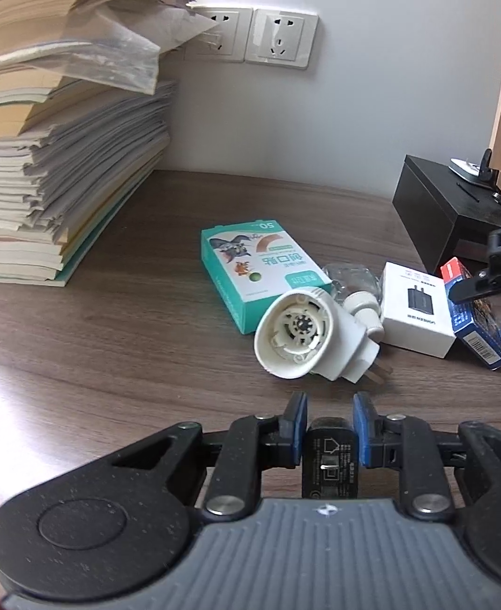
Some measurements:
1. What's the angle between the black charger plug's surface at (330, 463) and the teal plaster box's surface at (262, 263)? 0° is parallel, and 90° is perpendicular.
36 degrees
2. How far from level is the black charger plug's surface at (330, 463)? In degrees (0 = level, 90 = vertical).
35 degrees
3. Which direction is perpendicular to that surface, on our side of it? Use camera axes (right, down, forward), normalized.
[-0.16, -0.27, -0.95]
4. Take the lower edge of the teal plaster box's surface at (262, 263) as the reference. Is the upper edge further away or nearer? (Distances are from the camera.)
further away
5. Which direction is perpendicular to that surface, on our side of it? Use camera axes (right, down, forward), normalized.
[0.06, -0.76, -0.65]
